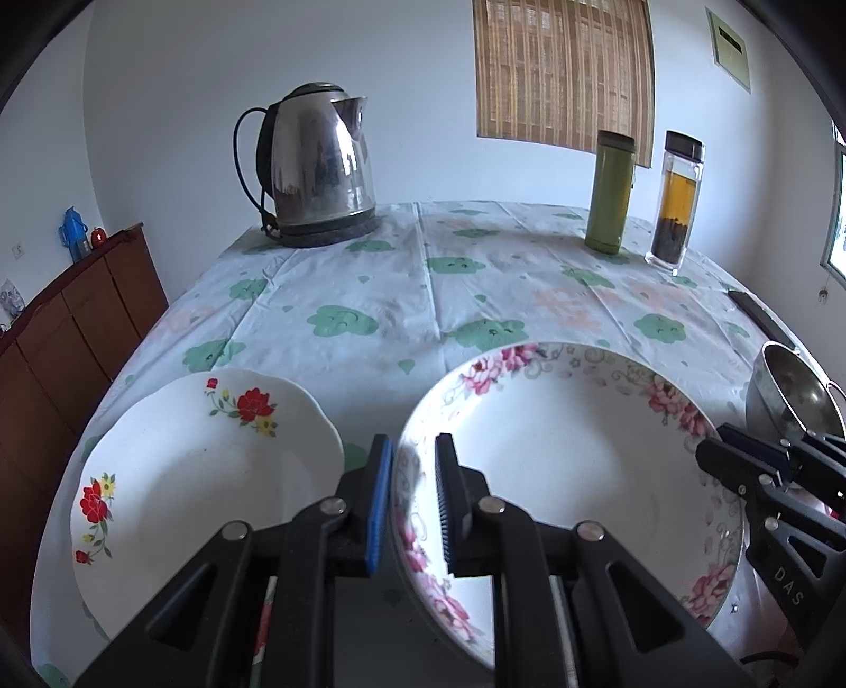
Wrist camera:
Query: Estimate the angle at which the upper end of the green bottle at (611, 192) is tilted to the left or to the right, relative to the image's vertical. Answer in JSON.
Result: {"direction": "right", "degrees": 8}
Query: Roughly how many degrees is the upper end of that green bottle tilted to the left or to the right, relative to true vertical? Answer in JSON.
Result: {"direction": "none", "degrees": 0}
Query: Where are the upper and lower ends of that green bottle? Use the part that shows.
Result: (618, 133) and (600, 251)
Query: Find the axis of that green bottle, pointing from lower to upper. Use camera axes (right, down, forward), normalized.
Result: x=0.00, y=-0.81, z=-0.58
